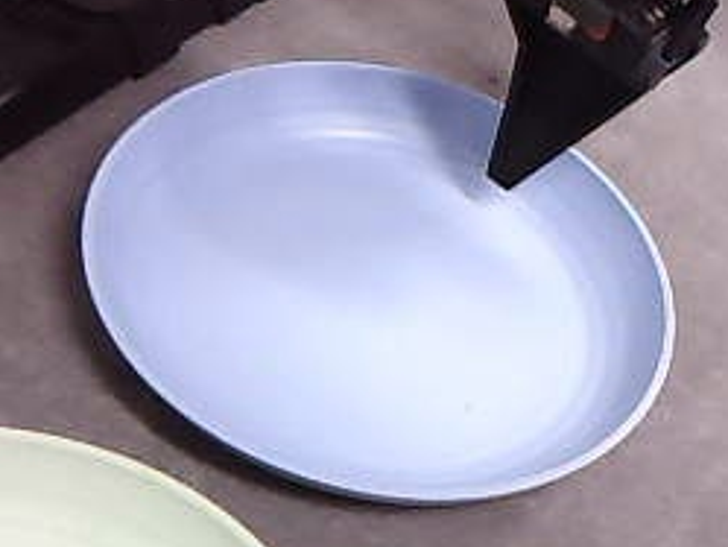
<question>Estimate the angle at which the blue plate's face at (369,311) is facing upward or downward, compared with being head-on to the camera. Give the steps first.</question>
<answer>Normal (right, down, forward): x=0.17, y=-0.66, z=-0.73
Result: up by 41°</answer>
